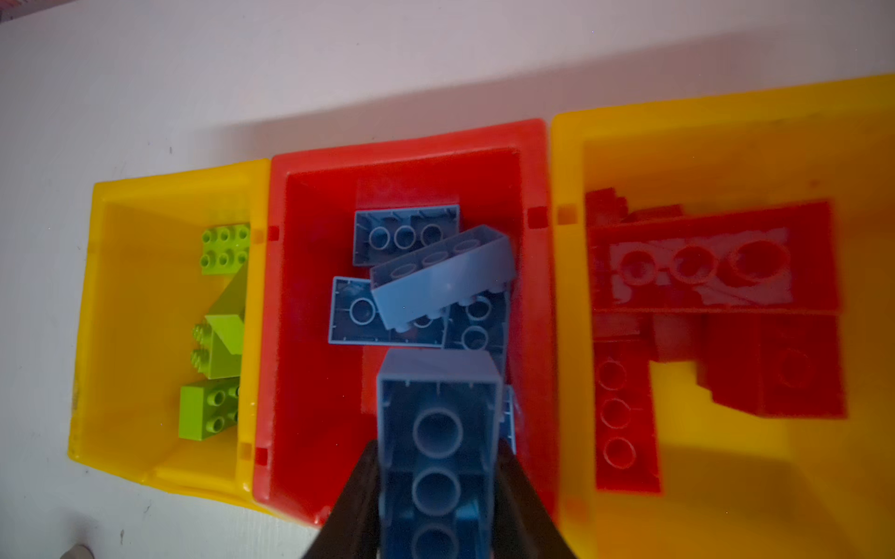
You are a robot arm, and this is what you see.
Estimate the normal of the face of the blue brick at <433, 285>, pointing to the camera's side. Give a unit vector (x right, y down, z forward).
[0.15, 0.19, -0.97]
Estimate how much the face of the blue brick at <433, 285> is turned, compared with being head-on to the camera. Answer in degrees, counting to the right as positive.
6
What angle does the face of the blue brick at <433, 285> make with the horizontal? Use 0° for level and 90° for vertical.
27°
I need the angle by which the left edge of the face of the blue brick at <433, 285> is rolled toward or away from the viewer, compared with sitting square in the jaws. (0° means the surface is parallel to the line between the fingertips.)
5° toward
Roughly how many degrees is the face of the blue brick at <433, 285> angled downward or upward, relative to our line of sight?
12° down
